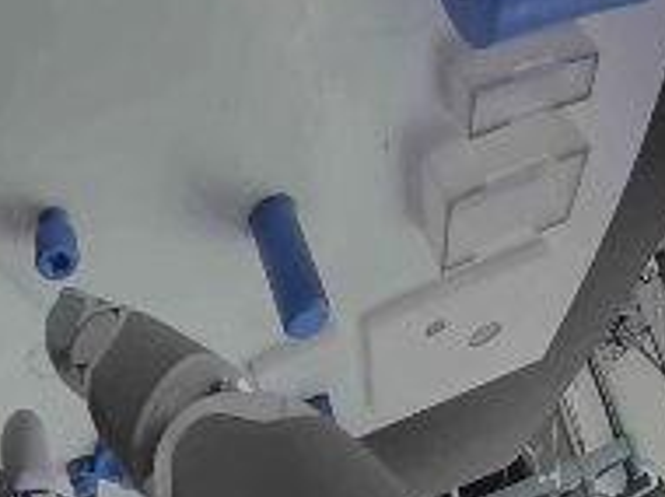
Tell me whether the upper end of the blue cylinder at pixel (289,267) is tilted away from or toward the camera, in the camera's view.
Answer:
away from the camera
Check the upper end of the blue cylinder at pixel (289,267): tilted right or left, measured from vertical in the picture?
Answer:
left
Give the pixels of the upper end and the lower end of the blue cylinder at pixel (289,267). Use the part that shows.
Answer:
(266,199) and (311,335)
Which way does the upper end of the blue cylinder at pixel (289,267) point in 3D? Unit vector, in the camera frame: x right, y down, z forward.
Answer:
x=-0.35, y=-0.74, z=0.57
